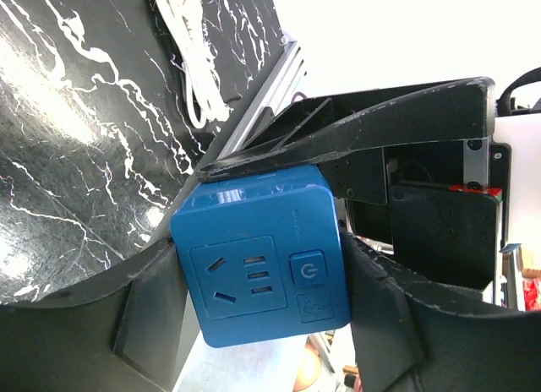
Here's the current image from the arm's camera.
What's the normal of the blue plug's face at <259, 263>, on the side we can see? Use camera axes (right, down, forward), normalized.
x=-0.01, y=0.23, z=-0.97
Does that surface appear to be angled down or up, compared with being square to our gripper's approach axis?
up
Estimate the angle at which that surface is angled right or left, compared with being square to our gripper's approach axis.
1° left
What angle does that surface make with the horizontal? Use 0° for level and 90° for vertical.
63°
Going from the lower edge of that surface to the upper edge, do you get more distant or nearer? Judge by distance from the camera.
nearer
